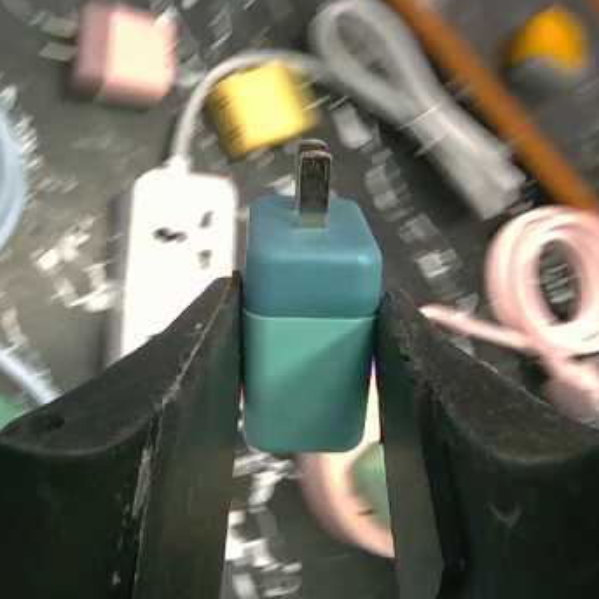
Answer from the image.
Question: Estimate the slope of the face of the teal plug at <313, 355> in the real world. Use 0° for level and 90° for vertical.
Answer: 39°

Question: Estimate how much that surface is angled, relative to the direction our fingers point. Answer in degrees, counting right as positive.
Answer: 3

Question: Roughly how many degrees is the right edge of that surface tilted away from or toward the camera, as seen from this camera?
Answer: 2° away

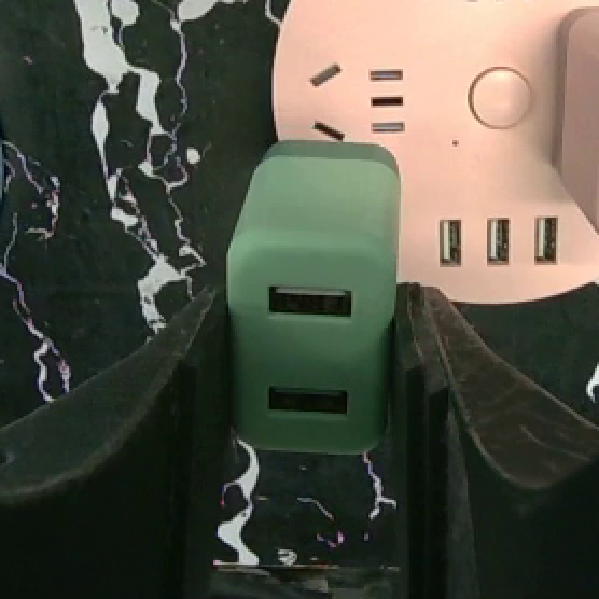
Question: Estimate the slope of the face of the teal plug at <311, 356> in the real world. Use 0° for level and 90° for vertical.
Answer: 4°

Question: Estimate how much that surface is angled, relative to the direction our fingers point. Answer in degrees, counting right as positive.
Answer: -6

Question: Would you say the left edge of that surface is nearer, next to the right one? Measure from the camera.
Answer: no

